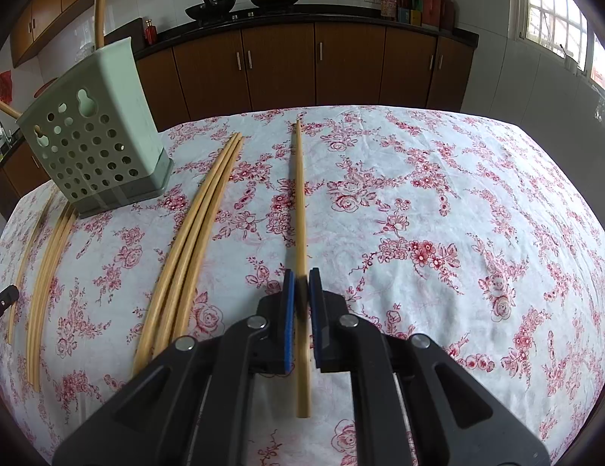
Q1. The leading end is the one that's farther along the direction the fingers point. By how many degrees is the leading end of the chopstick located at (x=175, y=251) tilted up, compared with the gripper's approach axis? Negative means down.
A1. 36

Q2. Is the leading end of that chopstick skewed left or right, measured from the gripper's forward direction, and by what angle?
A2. Right by 6°.

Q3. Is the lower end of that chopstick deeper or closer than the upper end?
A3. Closer.

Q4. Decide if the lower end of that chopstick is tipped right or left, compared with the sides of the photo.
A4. Left.

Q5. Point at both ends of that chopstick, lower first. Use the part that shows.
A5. (x=138, y=377) and (x=236, y=131)

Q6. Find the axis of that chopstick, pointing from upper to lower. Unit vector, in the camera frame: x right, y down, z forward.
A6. (-0.08, 0.80, -0.60)

